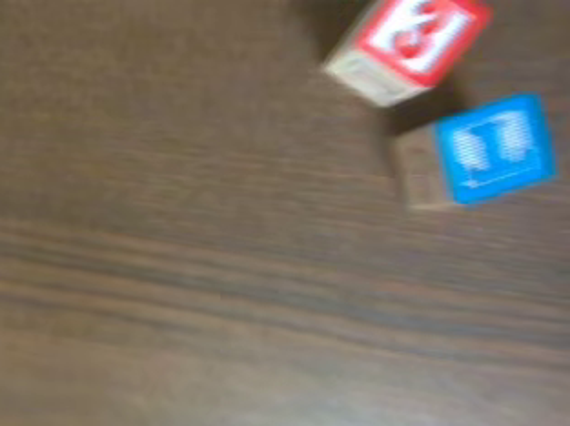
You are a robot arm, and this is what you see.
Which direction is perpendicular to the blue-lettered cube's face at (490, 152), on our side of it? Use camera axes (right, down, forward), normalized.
(0.27, 0.00, -0.96)
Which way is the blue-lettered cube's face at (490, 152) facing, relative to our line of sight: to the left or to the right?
Right
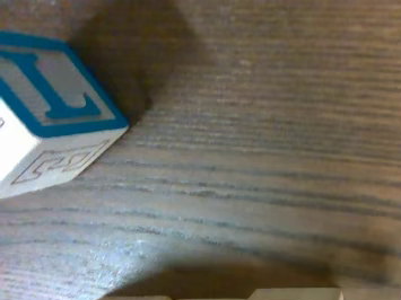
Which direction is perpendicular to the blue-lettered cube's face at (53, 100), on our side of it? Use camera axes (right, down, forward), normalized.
(0.66, -0.54, -0.51)
